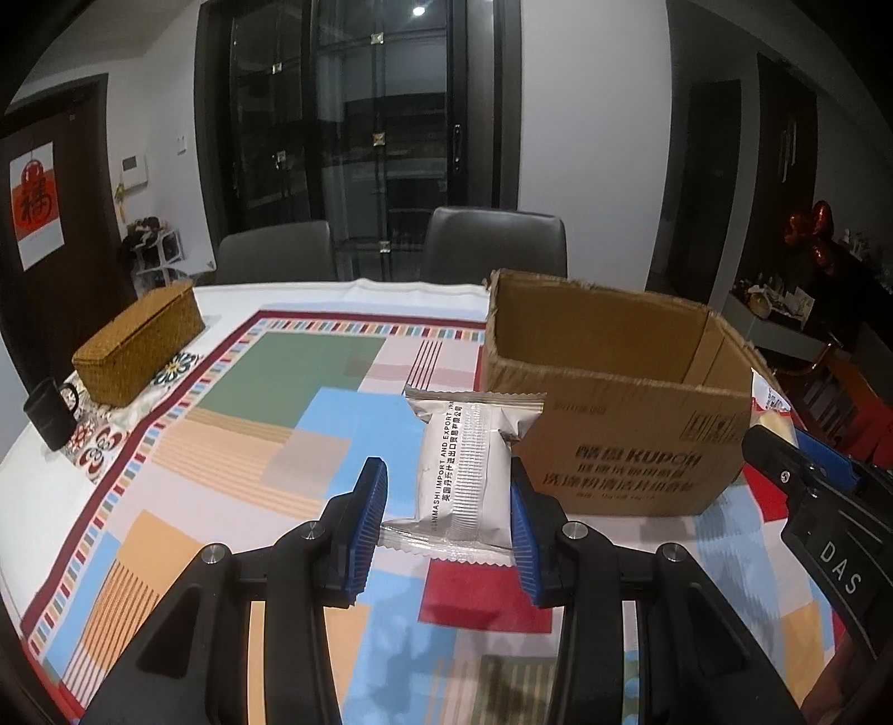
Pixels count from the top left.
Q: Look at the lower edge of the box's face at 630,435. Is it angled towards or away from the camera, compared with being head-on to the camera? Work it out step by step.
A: Normal (right, down, forward): x=-0.18, y=0.58, z=-0.80
Result: away from the camera
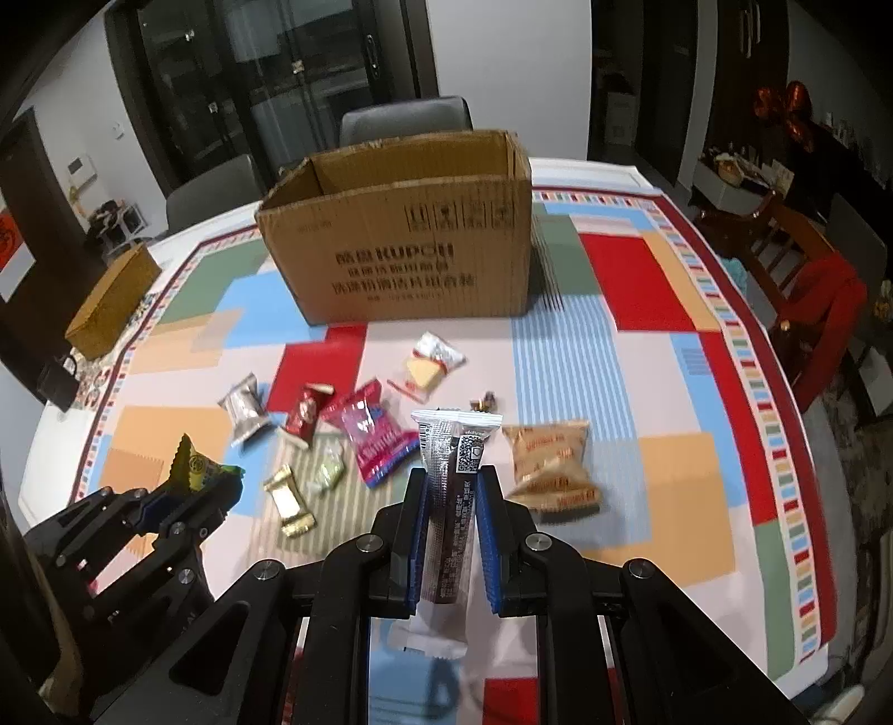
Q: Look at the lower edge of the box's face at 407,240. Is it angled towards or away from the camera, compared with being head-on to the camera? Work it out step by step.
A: Normal (right, down, forward): x=-0.07, y=0.81, z=-0.58
Result: away from the camera
